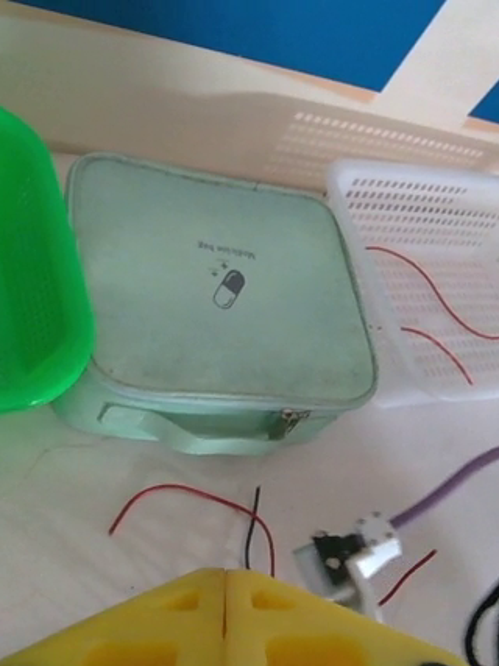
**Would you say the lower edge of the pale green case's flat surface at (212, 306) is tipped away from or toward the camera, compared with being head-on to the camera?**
toward the camera

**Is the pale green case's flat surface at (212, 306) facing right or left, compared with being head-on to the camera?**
right

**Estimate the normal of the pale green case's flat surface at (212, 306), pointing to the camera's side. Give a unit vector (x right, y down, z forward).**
x=0.42, y=-0.49, z=-0.77

